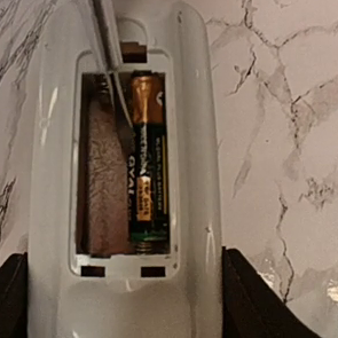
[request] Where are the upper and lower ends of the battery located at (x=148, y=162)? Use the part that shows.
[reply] (x=150, y=71) and (x=146, y=253)
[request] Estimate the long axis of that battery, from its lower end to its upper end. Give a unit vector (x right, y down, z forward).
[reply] [0.00, -0.99, 0.15]
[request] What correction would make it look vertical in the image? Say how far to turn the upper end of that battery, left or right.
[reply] Turn it 1° left
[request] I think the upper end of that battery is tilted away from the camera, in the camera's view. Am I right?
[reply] Yes
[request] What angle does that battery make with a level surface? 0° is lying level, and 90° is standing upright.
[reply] 15°
